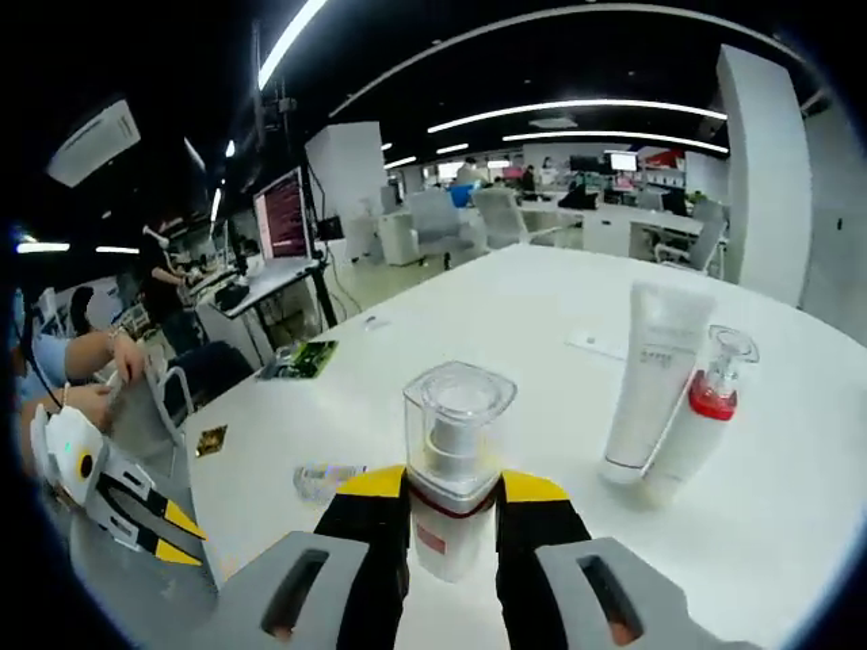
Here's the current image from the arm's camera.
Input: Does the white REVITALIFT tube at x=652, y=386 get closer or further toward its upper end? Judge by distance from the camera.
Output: closer
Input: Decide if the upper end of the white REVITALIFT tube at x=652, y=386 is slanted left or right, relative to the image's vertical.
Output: right
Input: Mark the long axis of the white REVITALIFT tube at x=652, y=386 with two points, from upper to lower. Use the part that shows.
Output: x=676, y=287 and x=611, y=480
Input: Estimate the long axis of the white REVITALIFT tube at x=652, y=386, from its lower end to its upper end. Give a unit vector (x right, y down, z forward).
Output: (-0.11, -0.91, -0.41)
